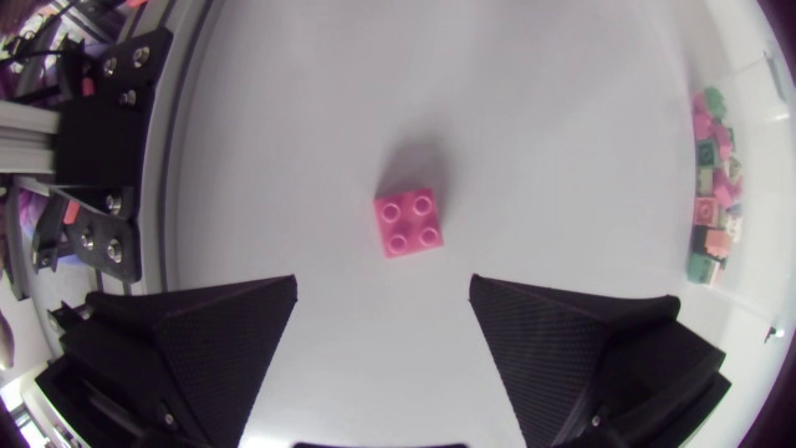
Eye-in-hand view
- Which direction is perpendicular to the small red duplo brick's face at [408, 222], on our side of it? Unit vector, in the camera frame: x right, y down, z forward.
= [0.06, 0.05, -1.00]
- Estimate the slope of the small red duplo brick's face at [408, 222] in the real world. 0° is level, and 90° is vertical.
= 3 degrees.
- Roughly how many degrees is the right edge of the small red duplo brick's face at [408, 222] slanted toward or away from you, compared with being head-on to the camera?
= 5 degrees away.
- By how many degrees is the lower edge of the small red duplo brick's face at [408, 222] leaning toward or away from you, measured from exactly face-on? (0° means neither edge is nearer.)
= 3 degrees away.
